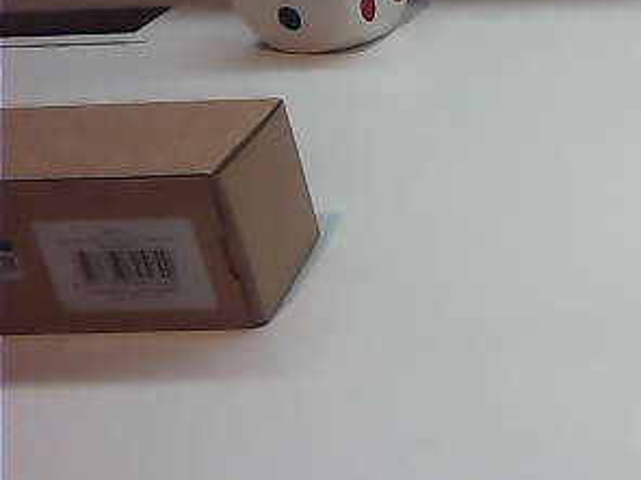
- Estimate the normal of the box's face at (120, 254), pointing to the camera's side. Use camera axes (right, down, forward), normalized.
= (-0.33, 0.51, -0.79)
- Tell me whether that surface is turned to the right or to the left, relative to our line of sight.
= To the left
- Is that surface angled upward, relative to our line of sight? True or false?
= False
